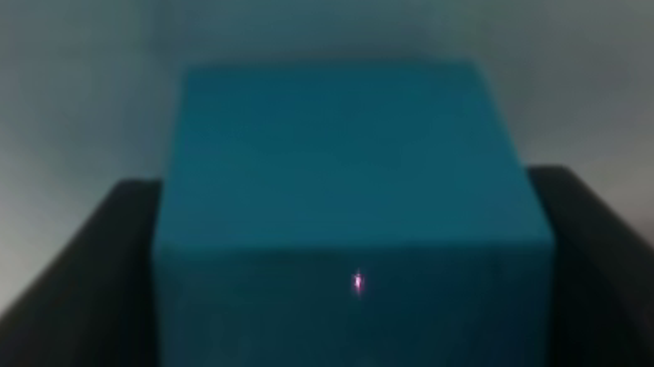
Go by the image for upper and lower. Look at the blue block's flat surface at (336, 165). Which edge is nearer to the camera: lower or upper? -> Lower.
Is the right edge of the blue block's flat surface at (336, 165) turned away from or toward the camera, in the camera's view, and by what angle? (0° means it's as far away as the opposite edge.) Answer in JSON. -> {"direction": "away", "degrees": 3}
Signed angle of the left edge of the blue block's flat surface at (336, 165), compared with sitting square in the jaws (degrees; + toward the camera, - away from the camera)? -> 1
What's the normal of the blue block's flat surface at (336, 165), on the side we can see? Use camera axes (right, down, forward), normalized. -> [0.03, -0.81, -0.59]
